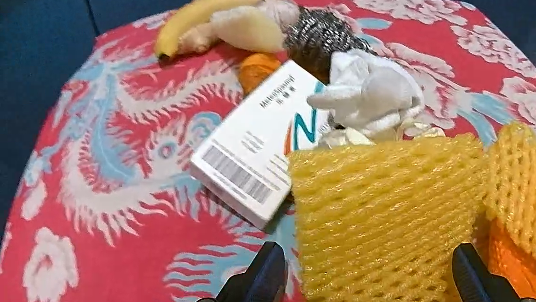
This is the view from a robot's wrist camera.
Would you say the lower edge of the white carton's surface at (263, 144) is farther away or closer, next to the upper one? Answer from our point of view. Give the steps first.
Normal (right, down, forward): (0.21, -0.41, -0.89)
Result: Closer
